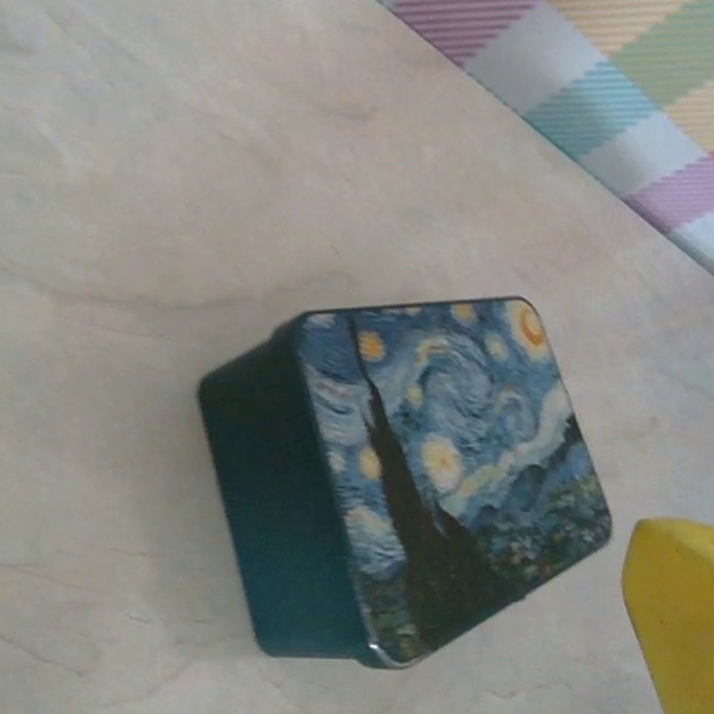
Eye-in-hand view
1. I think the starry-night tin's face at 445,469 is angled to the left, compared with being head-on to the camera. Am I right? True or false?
false
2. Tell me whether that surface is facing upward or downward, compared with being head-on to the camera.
up
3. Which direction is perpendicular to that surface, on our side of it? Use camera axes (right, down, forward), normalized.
(0.66, -0.30, -0.69)
